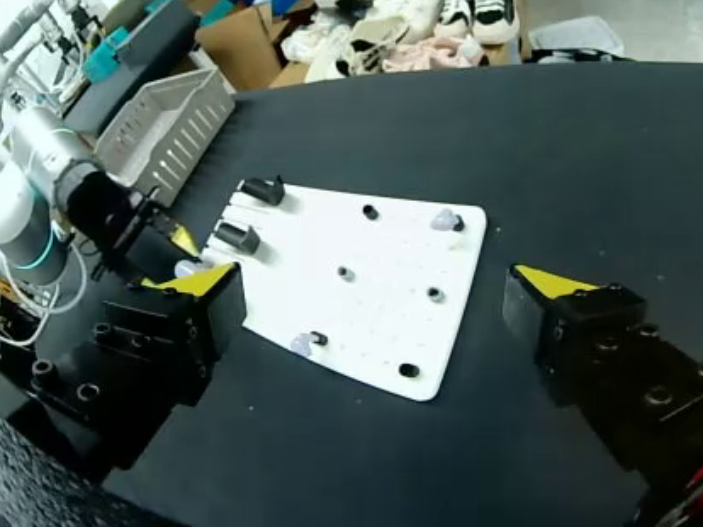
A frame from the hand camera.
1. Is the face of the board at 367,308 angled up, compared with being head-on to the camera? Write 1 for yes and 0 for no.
1
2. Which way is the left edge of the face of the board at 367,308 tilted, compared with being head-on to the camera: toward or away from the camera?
Away
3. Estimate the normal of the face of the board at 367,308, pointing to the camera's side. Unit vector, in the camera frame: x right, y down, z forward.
x=-0.44, y=-0.36, z=-0.82
